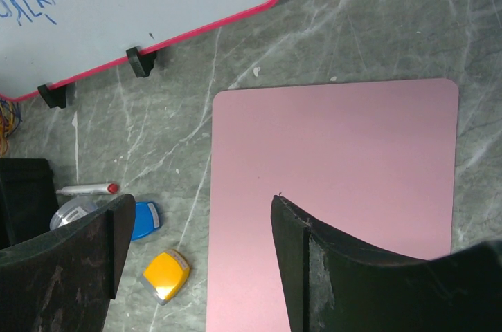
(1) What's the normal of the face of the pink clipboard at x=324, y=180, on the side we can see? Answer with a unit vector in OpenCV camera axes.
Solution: [-0.29, 0.01, -0.96]
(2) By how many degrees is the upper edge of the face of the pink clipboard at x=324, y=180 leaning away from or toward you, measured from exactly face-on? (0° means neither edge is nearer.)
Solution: Toward by 3 degrees
